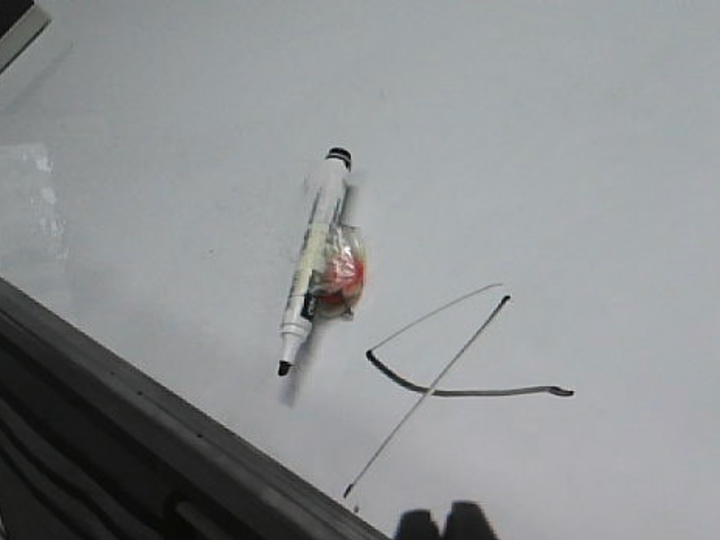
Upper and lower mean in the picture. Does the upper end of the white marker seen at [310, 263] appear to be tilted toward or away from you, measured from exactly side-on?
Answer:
away
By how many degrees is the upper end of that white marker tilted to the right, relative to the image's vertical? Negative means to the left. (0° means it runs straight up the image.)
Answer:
15
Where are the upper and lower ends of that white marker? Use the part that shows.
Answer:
[341, 148] and [280, 374]
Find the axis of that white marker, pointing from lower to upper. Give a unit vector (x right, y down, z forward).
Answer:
[0.20, -0.84, 0.50]
